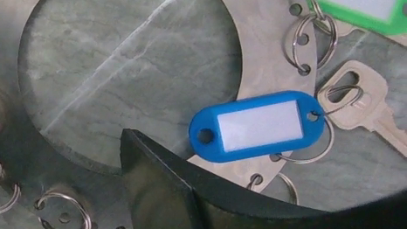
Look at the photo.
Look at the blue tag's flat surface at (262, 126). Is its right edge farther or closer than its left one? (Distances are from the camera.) Farther
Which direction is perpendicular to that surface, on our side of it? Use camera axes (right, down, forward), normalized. [0.29, 0.01, -0.96]
